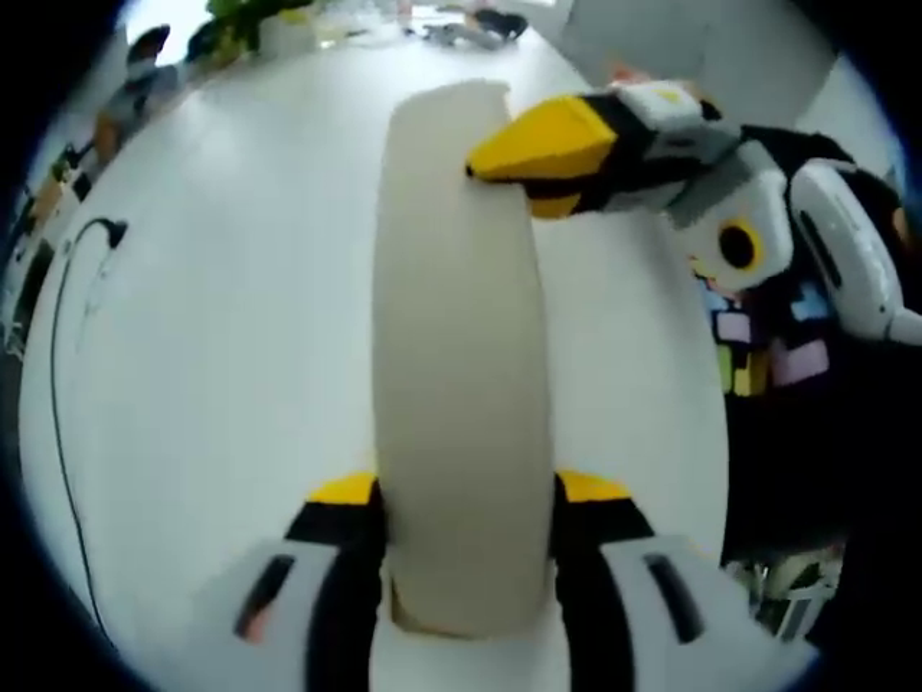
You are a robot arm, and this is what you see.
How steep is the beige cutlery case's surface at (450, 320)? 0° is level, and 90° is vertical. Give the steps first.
Normal (right, down, forward): x=-0.17, y=-0.05, z=-0.98
Up: x=0.10, y=-0.35, z=-0.93
Result: 24°
